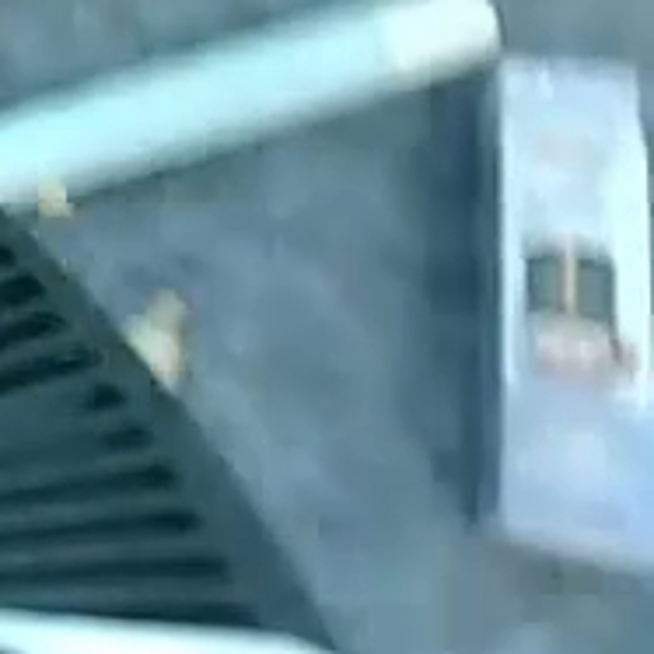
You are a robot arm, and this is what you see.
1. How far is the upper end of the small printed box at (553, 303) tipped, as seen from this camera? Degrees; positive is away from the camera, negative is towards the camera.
13
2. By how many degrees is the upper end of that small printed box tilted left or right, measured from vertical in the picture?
0 deg
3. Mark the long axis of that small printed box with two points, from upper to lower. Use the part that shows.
(551, 61) and (552, 557)
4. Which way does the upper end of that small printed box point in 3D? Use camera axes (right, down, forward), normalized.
(0.10, -0.97, 0.20)
